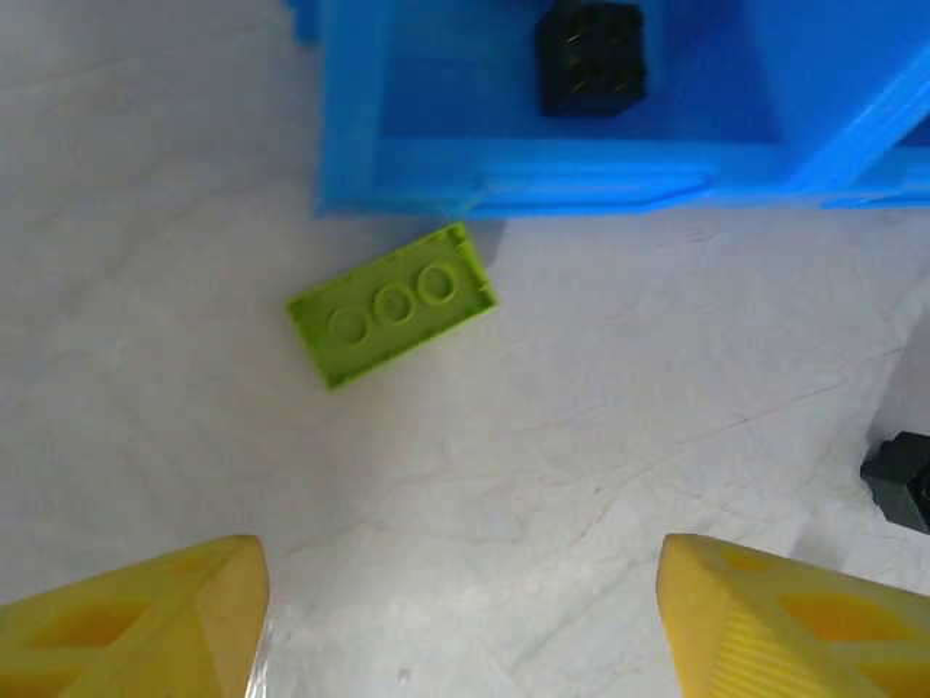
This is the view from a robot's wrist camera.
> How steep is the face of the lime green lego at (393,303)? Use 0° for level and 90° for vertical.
3 degrees
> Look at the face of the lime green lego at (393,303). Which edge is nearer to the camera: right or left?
the left edge
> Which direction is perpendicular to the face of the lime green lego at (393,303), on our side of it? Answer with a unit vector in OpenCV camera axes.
x=0.28, y=0.02, z=-0.96
